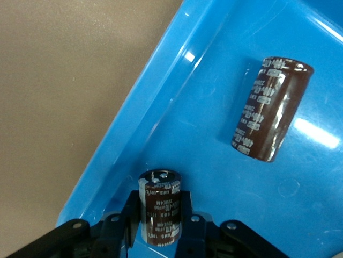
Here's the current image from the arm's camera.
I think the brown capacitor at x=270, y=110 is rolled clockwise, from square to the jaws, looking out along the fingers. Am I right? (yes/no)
Yes.

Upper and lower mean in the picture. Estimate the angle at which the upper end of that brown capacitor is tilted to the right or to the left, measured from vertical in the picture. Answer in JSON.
{"direction": "right", "degrees": 23}

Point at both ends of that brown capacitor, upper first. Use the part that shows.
x=291, y=59 and x=250, y=156

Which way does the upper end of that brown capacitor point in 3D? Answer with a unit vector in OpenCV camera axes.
(0.31, -0.93, -0.19)

